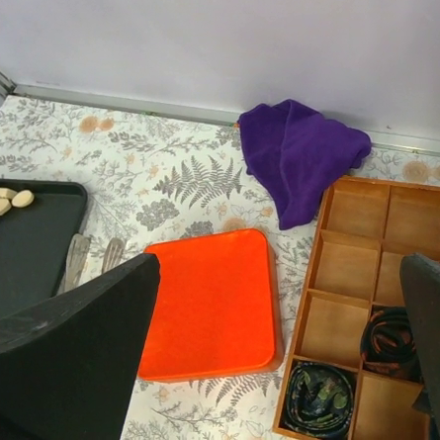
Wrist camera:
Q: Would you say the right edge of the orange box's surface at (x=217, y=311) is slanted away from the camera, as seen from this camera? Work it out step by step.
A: Normal (right, down, forward): (-0.32, -0.39, -0.86)
Result: No.
